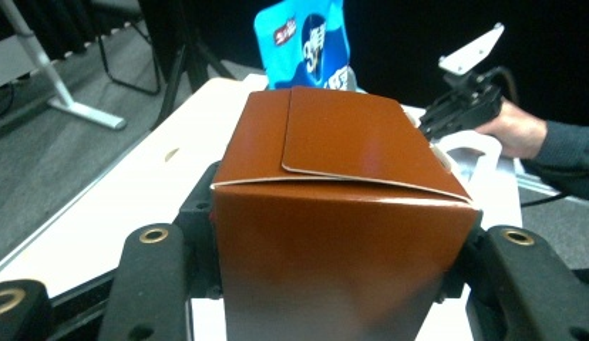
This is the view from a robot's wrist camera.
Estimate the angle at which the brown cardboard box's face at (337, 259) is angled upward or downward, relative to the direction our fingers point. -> 13 deg down.
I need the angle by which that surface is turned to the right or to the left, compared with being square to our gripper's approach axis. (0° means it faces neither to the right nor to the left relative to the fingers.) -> 1 deg left.
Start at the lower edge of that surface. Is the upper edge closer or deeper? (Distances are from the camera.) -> Closer.
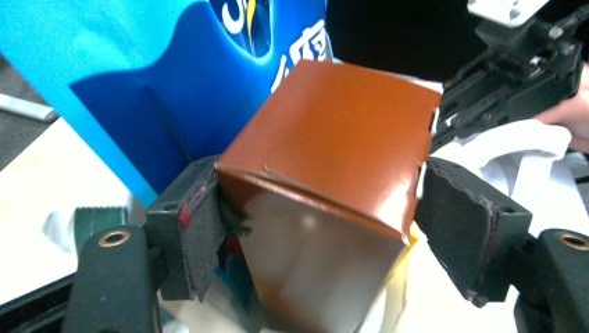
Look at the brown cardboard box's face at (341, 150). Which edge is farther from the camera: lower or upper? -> Upper.
